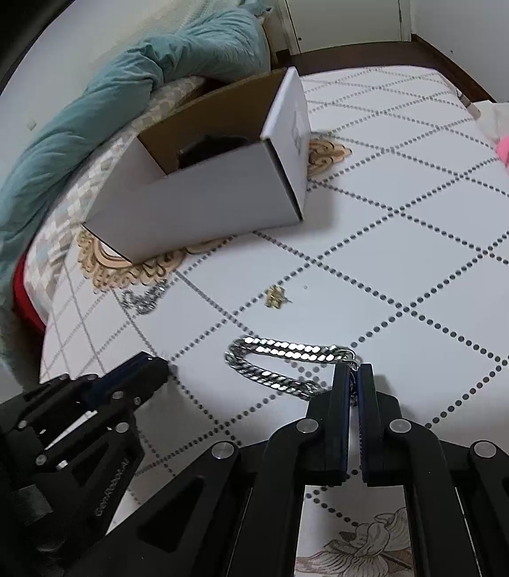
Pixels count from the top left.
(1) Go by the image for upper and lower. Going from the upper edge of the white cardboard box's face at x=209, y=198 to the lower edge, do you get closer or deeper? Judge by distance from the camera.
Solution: deeper
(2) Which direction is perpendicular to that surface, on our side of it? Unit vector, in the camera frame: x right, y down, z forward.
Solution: x=-0.07, y=0.91, z=-0.41
